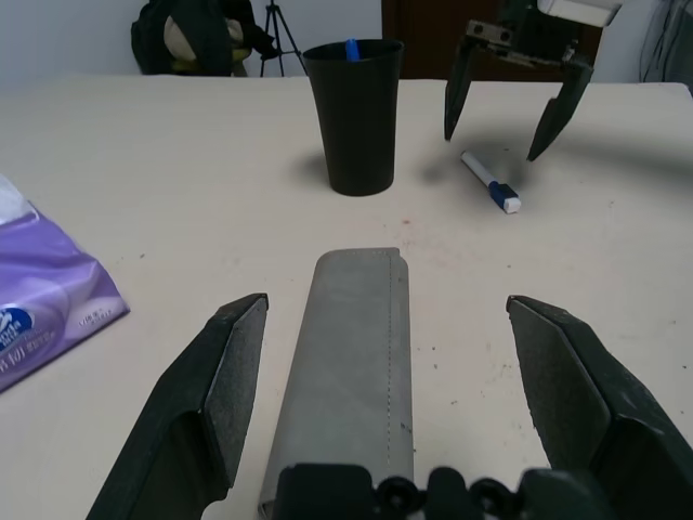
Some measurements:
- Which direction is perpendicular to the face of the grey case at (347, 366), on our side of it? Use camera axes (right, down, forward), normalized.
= (-0.10, -0.78, -0.61)
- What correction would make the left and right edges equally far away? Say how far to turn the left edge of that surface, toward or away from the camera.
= Turn it 7 deg toward the camera
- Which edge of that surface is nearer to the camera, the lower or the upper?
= The lower edge
